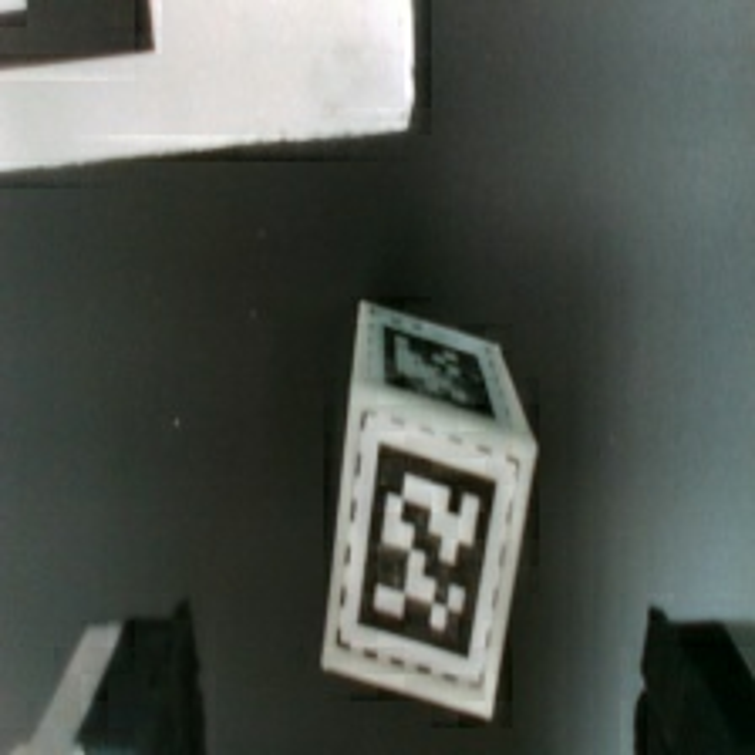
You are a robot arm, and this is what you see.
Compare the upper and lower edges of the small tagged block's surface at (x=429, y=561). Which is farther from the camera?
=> the lower edge
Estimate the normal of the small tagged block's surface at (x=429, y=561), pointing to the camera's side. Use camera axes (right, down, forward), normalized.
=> (-0.02, 0.32, -0.95)
